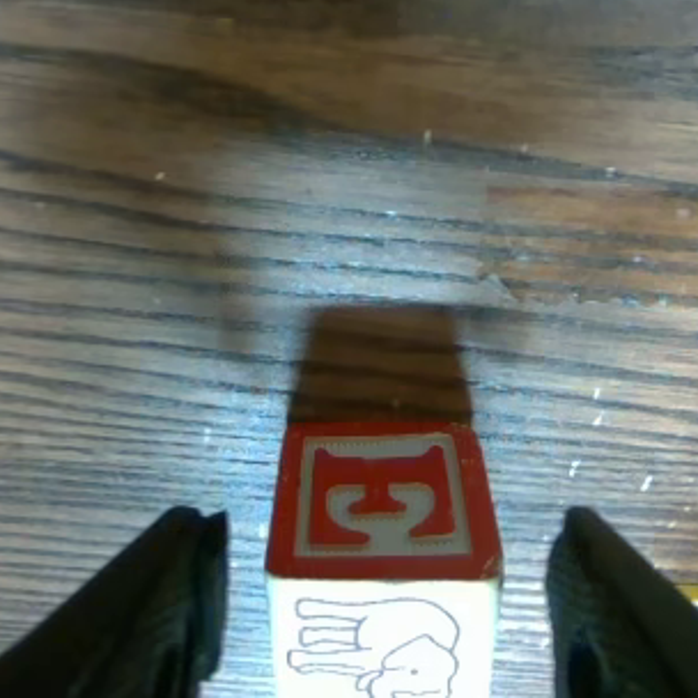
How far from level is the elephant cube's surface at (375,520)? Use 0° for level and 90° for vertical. 89°.
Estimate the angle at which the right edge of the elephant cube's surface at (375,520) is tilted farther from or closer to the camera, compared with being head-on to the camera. Closer to the camera by 3°.
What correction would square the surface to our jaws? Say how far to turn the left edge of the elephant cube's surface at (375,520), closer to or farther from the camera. Turn it closer to the camera by 3°.
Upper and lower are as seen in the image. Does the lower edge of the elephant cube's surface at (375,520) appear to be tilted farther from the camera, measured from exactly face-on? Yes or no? No.
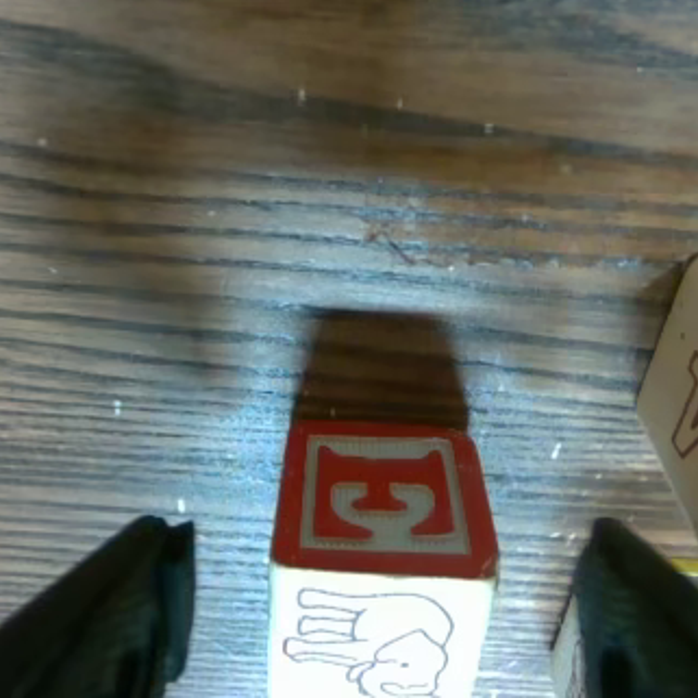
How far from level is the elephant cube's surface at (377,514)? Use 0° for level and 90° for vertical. 88°.
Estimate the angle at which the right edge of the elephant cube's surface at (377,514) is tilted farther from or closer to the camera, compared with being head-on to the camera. Farther from the camera by 4°.
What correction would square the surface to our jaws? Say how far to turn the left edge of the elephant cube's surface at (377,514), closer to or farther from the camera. Turn it farther from the camera by 2°.
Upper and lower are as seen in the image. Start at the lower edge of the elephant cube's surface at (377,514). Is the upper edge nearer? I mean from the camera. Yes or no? No.
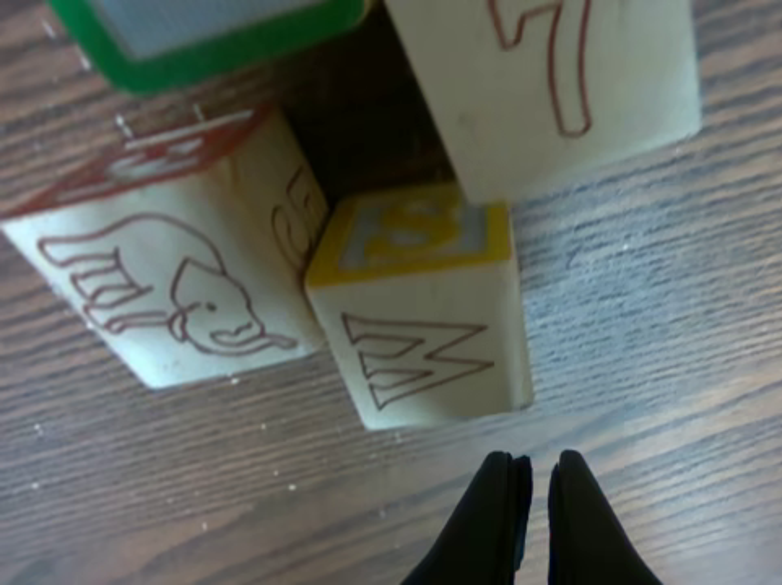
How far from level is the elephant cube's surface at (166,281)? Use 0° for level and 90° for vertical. 1°.
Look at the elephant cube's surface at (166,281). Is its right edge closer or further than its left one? Closer.
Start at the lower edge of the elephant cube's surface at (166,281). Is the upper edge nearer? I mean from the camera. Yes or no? Yes.
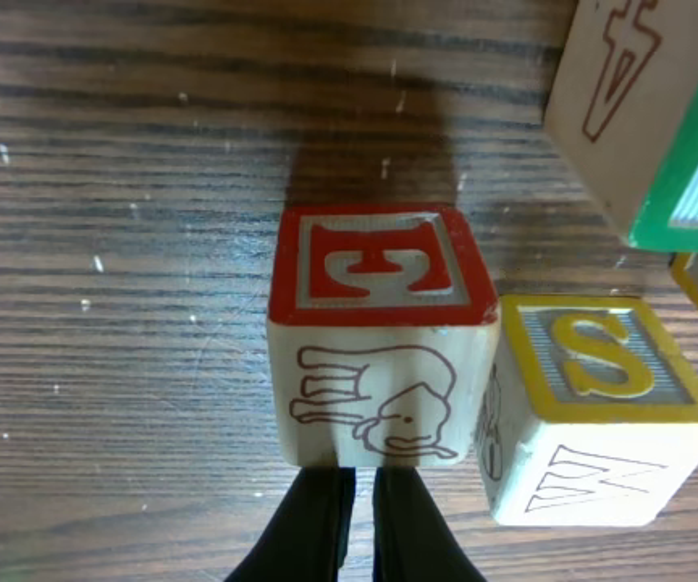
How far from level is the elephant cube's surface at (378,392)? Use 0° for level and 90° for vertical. 4°.
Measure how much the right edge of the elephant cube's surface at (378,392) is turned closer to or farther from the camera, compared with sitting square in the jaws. Closer to the camera by 1°.
